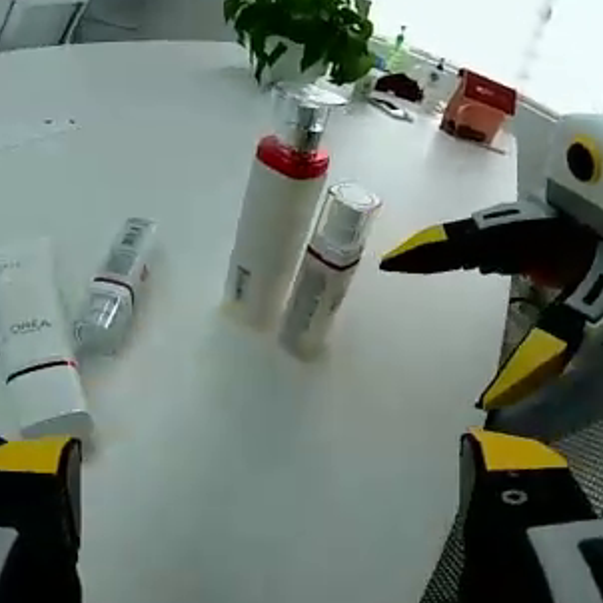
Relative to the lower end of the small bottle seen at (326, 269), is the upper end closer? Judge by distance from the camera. yes
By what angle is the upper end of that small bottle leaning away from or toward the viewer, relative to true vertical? away by 3°
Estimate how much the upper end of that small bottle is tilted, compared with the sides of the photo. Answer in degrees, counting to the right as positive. 21
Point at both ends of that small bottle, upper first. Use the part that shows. (358, 184) and (292, 353)
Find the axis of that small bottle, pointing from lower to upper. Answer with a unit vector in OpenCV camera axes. [0.29, -0.76, -0.58]
